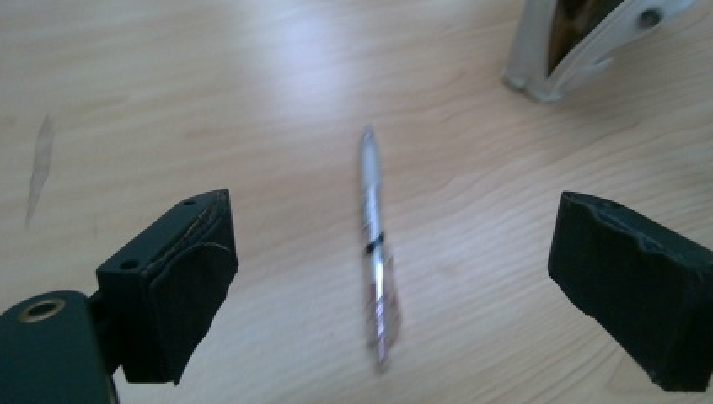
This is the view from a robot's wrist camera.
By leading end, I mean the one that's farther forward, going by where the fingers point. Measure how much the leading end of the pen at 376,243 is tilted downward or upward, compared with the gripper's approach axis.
upward by 39°
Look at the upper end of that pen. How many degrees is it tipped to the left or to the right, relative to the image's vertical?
to the left by 6°
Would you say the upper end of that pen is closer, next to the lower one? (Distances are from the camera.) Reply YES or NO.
NO
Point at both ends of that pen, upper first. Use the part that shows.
364,127 and 388,367
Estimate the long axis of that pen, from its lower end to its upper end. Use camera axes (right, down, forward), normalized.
x=-0.06, y=-0.84, z=0.55
